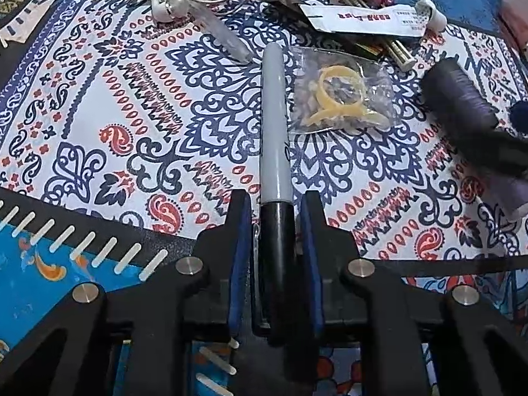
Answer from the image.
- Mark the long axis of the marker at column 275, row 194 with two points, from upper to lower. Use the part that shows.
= column 272, row 43 and column 279, row 345
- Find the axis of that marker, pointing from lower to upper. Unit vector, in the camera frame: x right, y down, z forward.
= [0.00, -0.92, 0.40]
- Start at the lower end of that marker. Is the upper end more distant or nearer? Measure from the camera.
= more distant
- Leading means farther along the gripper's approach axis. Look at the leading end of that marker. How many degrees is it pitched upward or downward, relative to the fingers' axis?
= 37° up
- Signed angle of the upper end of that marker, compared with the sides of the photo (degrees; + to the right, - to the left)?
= -1
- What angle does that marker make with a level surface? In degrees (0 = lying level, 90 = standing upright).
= 3°
